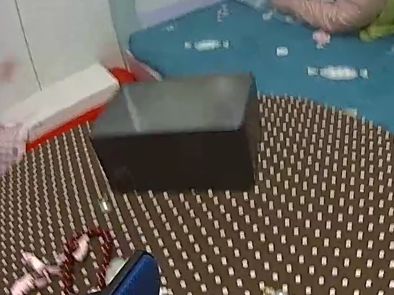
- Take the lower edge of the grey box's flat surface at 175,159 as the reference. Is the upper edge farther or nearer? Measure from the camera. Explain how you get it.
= Normal (right, down, forward): [-0.20, 0.62, -0.75]
Result: nearer
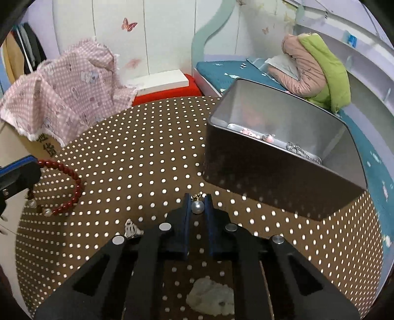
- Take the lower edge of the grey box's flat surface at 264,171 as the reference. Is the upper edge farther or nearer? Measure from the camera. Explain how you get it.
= Normal (right, down, forward): [-0.42, 0.72, -0.55]
Result: nearer
